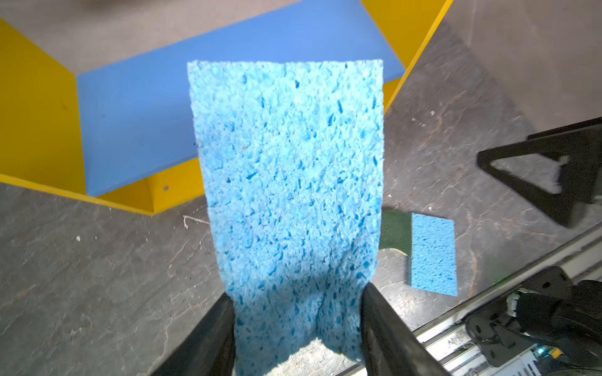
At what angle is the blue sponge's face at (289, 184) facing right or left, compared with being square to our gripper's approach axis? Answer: right by 8 deg
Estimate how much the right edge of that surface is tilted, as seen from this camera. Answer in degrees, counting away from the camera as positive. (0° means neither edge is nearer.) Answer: 5
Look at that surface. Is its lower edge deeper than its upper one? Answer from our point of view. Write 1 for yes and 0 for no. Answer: 1
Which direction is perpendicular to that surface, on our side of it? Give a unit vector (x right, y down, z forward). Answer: x=0.14, y=0.24, z=-0.96
